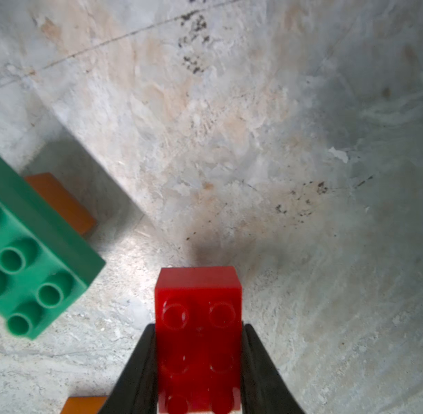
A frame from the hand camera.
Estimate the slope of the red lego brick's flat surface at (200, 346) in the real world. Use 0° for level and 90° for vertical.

10°

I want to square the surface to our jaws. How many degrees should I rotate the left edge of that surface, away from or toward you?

Turn it away from me by 1°

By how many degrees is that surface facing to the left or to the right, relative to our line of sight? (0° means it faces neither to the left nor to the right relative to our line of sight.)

Right by 2°

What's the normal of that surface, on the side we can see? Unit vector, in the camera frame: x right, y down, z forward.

(0.09, 0.06, -0.99)

